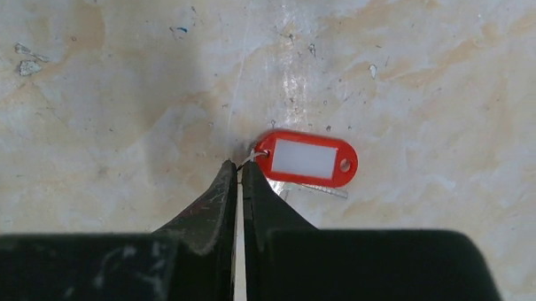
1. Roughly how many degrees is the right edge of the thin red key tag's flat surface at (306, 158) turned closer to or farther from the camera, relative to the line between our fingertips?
farther from the camera by 9°
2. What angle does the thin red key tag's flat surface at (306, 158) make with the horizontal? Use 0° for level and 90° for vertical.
1°
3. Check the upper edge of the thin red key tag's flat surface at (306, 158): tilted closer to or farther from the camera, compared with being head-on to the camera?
closer to the camera
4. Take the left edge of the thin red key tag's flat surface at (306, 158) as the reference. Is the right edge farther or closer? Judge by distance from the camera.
farther
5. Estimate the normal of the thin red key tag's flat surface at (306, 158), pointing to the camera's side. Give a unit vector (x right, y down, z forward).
(0.21, 0.38, -0.90)
